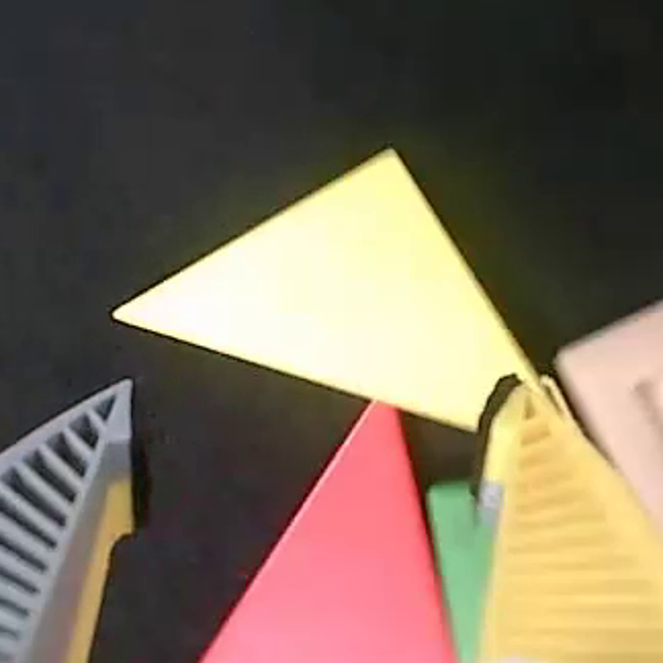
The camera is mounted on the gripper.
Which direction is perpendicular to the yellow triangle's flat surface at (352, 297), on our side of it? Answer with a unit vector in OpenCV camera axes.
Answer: [-0.12, 0.04, -0.99]
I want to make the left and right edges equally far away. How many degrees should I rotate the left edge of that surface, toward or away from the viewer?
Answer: Turn it 6 degrees toward the viewer
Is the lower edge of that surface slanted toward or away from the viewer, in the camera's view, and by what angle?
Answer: 0 degrees
